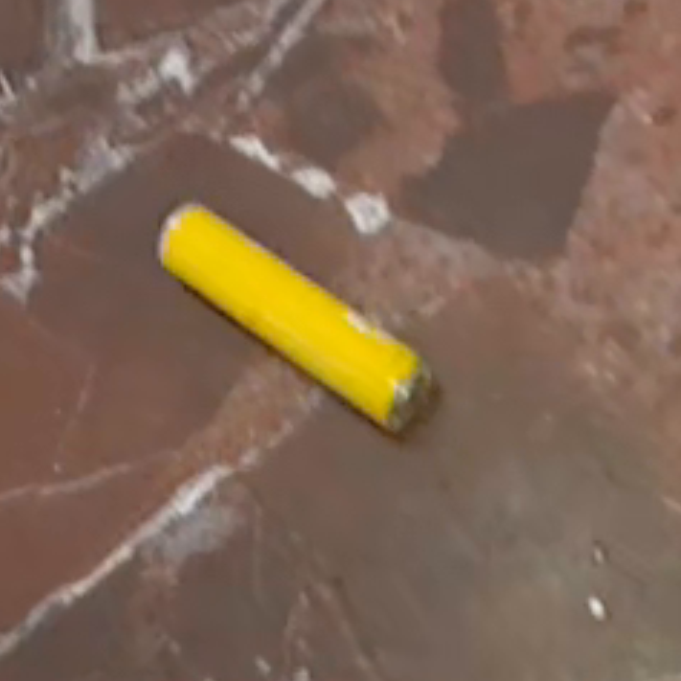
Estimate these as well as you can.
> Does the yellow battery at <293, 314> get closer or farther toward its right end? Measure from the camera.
Closer
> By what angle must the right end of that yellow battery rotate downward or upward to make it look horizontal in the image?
Turn it 35 deg upward
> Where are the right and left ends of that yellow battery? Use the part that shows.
<426, 405> and <165, 226>
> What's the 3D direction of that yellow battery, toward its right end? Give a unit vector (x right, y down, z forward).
[0.77, 0.50, -0.39]
